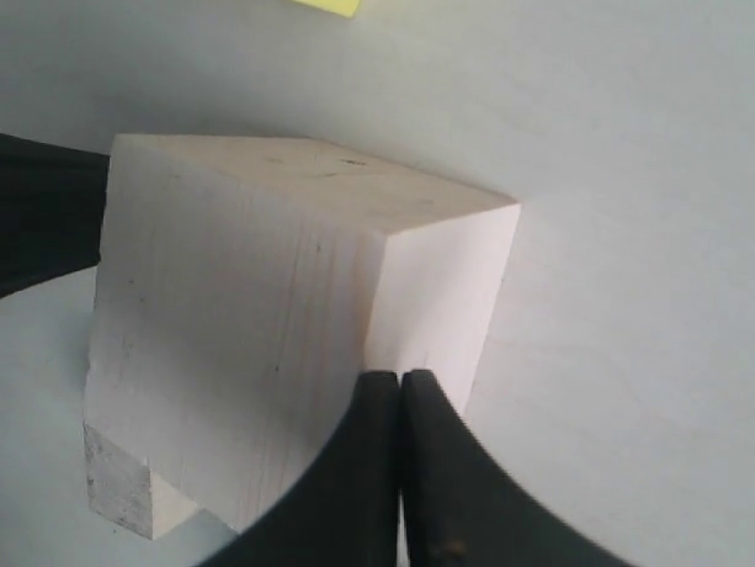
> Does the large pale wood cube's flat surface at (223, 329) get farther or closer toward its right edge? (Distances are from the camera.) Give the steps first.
Normal (right, down, forward): x=-0.54, y=0.18, z=-0.83
Result: closer
